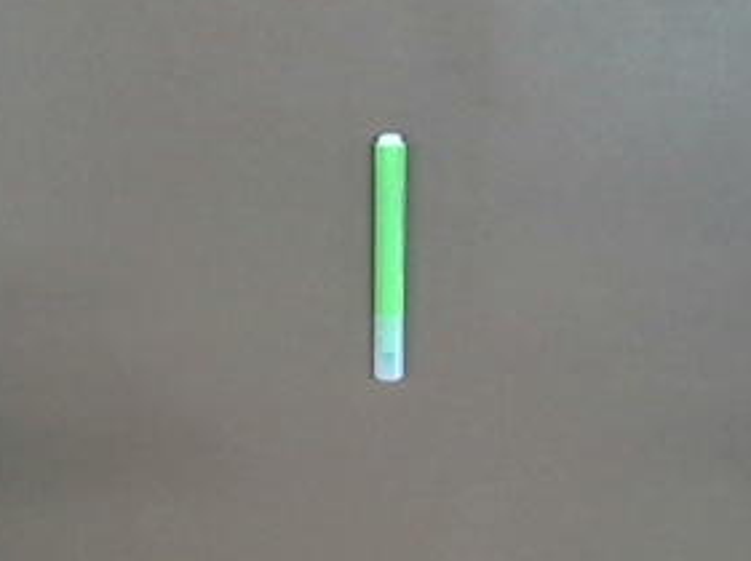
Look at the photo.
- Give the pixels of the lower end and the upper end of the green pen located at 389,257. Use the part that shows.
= 388,380 and 390,134
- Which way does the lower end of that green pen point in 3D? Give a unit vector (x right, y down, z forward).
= x=-0.01, y=0.98, z=0.18
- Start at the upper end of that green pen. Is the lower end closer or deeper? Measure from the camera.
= Deeper
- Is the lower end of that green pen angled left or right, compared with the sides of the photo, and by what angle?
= 0°
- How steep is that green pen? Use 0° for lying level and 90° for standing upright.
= 1°
